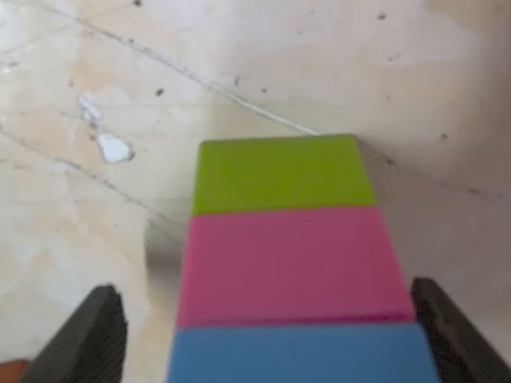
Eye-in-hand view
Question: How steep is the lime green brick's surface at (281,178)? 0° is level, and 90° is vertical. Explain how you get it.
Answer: Normal (right, down, forward): [-0.03, -0.78, -0.63]
Up: [0.04, 0.64, -0.77]
Result: 89 degrees

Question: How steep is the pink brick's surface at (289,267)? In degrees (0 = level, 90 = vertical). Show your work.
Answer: Normal (right, down, forward): [-0.02, -0.75, -0.66]
Up: [0.04, 0.64, -0.77]
Result: 89 degrees

